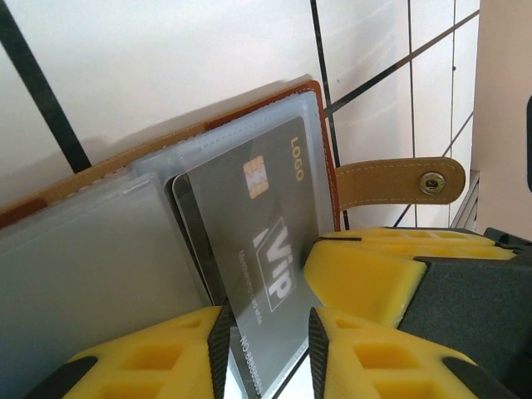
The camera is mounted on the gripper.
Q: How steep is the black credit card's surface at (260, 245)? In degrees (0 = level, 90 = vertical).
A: 1 deg.
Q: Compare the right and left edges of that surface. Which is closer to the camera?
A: Left.
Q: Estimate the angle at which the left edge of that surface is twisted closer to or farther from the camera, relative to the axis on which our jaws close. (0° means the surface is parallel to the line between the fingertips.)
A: 48 deg closer.
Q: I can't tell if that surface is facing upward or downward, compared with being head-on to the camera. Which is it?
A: Down.
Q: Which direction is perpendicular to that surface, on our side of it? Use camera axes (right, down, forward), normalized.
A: (0.74, 0.14, -0.66)
